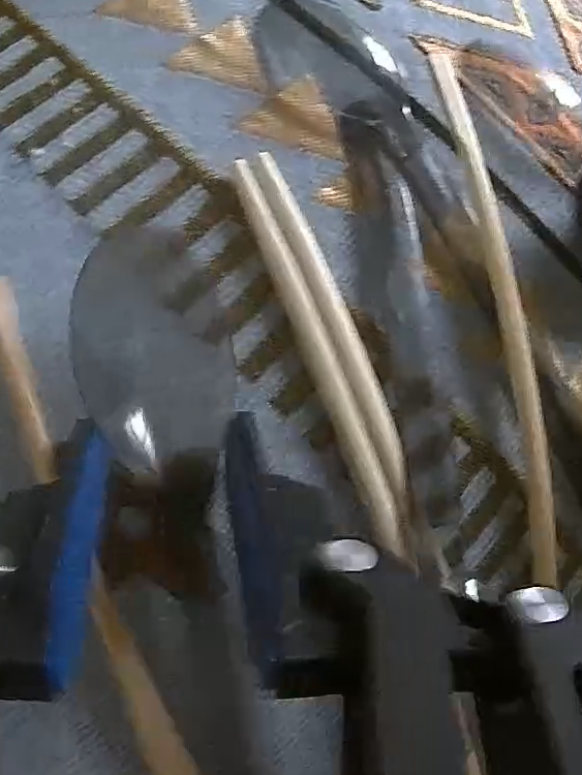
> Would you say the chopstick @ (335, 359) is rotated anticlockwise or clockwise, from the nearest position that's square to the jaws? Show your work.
Ends: upper (250, 155); lower (409, 566)
Axis, lower to upper (right, down, forward): x=-0.35, y=-0.93, z=0.07
Fingers: x=-0.19, y=-0.42, z=0.89
Result: Anticlockwise
